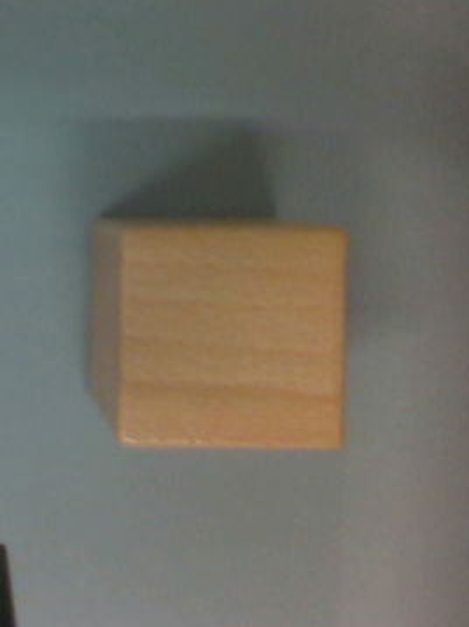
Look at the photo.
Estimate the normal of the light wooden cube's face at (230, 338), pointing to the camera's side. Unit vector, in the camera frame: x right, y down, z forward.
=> [0.25, 0.13, -0.96]
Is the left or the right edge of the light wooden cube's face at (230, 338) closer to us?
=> left
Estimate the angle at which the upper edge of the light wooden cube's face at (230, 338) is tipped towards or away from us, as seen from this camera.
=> towards by 9°
